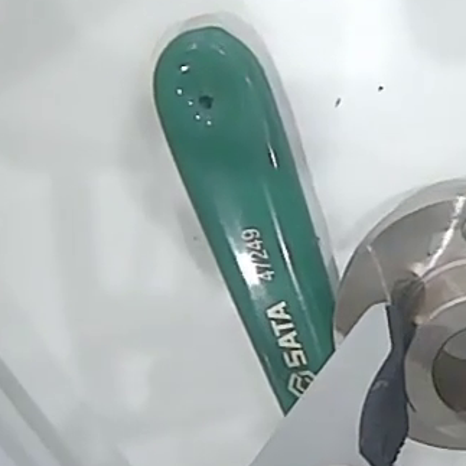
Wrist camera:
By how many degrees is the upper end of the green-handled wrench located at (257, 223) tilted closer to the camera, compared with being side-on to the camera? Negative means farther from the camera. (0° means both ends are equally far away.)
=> 17
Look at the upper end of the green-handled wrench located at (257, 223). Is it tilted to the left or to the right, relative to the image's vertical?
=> left
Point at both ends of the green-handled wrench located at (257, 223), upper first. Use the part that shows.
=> (195, 27) and (315, 400)
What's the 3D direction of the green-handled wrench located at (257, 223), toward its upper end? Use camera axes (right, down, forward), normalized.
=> (-0.28, -0.92, -0.28)
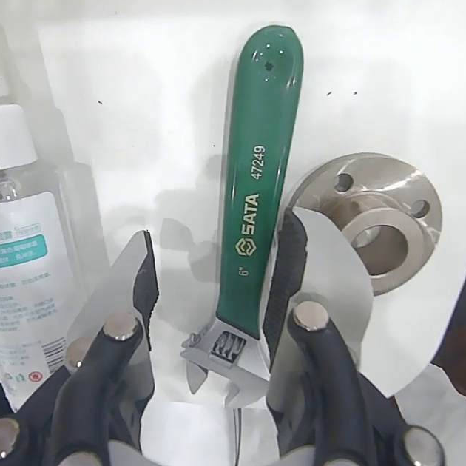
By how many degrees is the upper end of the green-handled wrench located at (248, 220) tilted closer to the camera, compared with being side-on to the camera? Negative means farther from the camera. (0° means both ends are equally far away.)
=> 24
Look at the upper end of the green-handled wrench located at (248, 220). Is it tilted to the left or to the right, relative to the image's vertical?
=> right
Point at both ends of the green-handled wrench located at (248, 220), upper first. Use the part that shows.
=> (279, 25) and (217, 404)
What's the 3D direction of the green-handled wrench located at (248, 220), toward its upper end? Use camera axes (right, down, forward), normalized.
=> (0.14, -0.92, -0.36)
